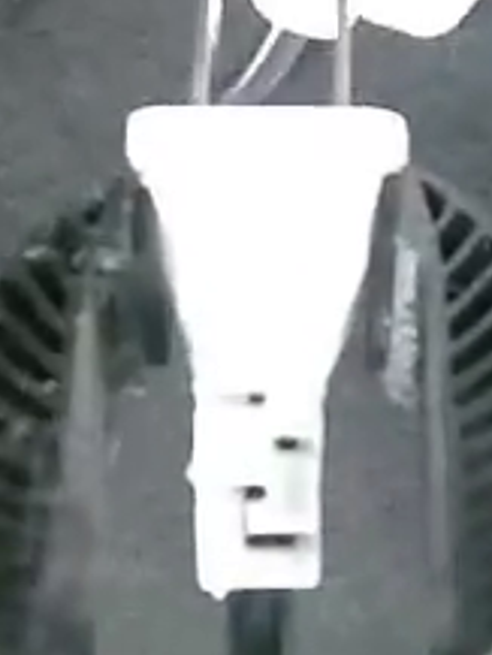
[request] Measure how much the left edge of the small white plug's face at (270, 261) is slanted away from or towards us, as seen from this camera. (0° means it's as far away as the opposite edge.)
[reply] away by 1°
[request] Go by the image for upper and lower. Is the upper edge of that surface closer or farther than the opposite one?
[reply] farther
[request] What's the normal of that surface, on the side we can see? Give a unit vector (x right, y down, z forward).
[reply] (-0.04, -0.15, -0.99)
